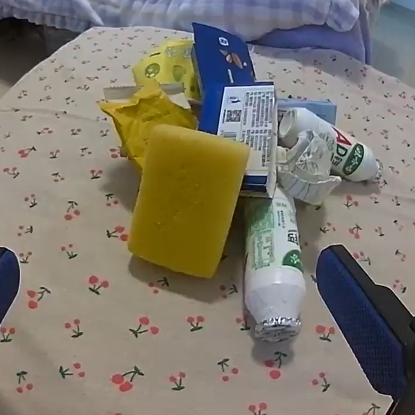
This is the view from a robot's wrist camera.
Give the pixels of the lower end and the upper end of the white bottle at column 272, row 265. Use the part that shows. column 274, row 341 and column 267, row 188
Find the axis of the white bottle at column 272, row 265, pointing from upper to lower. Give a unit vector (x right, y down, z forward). (-0.06, 0.76, -0.65)
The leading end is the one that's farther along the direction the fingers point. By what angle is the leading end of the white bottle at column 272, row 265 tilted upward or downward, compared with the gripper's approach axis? upward by 26°
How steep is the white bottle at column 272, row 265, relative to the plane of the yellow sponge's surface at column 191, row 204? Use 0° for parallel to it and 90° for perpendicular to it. 49°
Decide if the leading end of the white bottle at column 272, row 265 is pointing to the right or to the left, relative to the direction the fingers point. to the right
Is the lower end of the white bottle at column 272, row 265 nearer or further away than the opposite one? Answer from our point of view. nearer
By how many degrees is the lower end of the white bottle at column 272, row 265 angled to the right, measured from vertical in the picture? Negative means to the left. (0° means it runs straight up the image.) 3
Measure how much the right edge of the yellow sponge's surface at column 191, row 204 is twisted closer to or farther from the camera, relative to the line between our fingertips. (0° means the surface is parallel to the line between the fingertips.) closer to the camera by 15°
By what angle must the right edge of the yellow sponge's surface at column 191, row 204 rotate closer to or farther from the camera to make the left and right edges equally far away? turn it farther from the camera by 12°
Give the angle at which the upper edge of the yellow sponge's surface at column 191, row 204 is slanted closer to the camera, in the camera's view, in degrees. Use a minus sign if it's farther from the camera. 9
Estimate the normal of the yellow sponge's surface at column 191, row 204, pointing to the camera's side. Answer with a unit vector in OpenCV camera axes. (-0.15, 0.16, -0.98)
